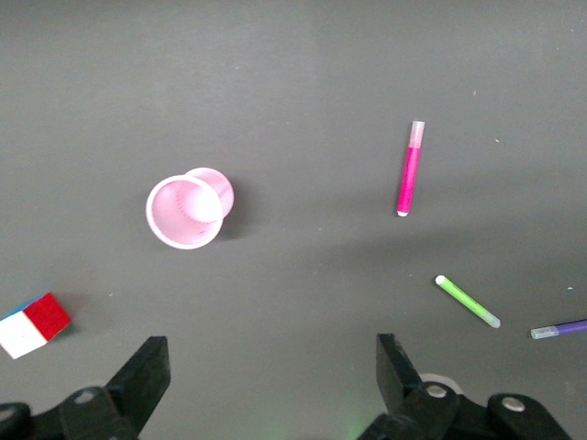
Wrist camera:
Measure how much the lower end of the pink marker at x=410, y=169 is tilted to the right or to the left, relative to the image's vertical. Left by 10°
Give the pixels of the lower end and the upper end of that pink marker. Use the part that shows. x=402, y=216 and x=419, y=121
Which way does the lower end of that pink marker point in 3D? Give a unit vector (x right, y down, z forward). x=-0.10, y=0.97, z=0.23
